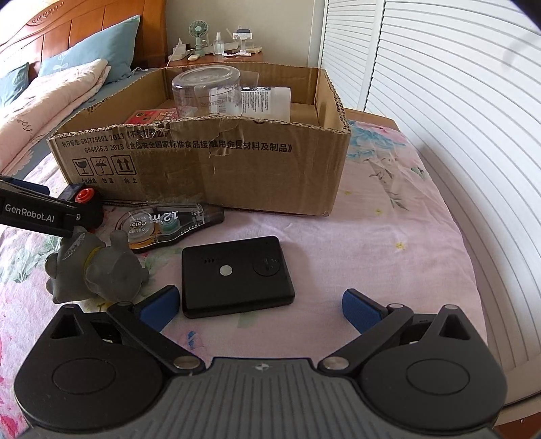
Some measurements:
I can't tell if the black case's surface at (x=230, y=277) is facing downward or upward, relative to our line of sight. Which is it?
Up.
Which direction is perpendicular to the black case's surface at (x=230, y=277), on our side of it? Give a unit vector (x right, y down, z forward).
x=0.06, y=-0.70, z=-0.71
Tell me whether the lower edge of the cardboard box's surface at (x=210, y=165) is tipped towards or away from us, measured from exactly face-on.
Away.
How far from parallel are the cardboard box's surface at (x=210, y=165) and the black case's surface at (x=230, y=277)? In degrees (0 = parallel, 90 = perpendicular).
89°.
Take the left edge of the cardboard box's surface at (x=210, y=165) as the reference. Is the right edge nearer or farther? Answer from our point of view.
Nearer.
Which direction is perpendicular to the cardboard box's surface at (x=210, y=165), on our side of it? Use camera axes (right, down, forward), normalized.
x=-0.09, y=0.71, z=-0.70
